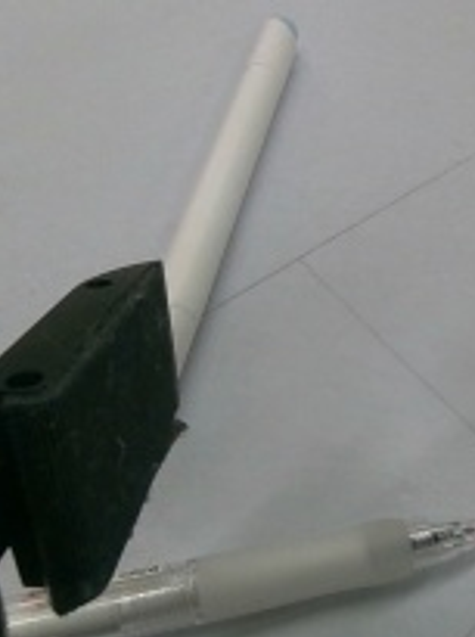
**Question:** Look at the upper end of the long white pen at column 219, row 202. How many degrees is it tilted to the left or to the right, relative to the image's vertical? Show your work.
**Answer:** Ends: upper column 285, row 20; lower column 159, row 371
Result: 20 degrees right

